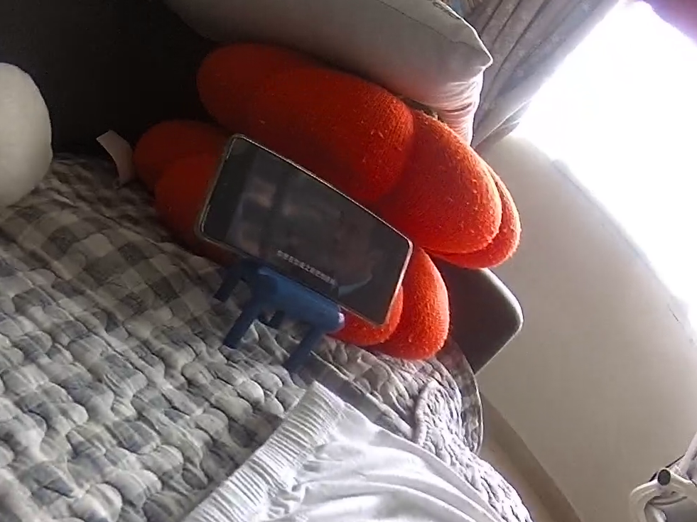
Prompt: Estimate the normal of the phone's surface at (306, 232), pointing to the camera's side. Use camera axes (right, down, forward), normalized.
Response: (0.60, 0.03, -0.80)

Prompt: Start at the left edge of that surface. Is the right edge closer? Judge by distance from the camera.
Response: No

